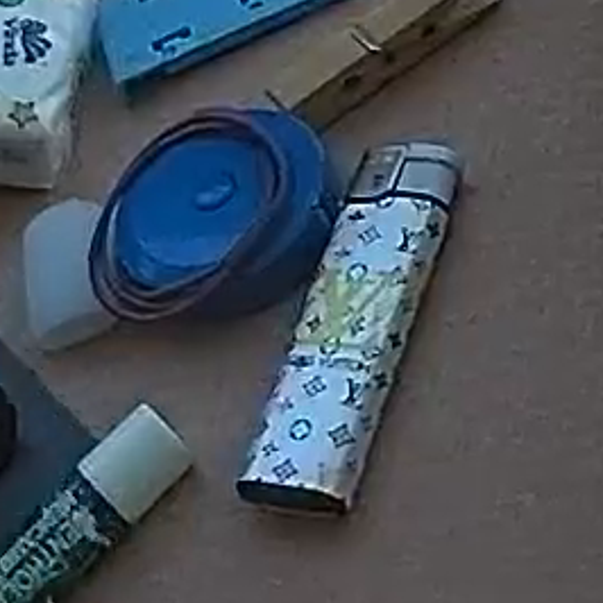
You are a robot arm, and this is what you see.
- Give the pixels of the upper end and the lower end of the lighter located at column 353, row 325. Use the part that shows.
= column 420, row 136 and column 291, row 516
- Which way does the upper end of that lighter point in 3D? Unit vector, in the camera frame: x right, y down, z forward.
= (0.31, -0.82, 0.49)
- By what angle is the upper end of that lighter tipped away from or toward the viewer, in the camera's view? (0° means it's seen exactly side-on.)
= away from the viewer by 30 degrees
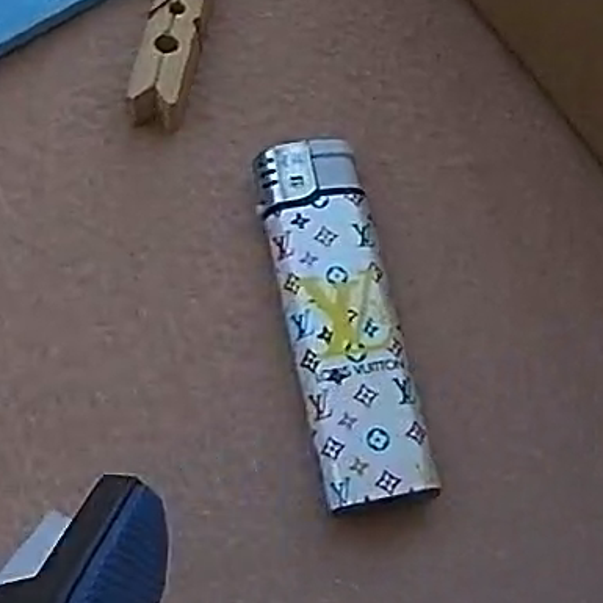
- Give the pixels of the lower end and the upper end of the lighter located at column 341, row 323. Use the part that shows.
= column 387, row 505 and column 297, row 140
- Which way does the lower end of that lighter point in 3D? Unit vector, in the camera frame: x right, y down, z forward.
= (0.21, 0.90, -0.38)
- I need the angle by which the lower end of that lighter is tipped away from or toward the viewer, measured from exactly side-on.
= toward the viewer by 21 degrees
